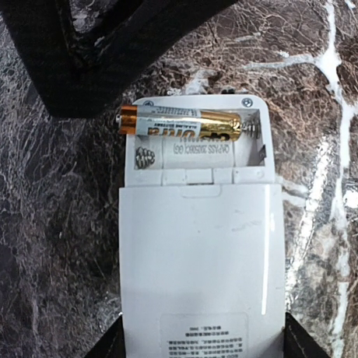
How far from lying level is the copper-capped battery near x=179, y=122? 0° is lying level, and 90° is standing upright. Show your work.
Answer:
Ends: right x=241, y=128; left x=117, y=119
Axis, left to right (right, down, forward): (0.99, 0.04, 0.16)
Up: (-0.09, -0.16, -0.98)
Result: 14 degrees
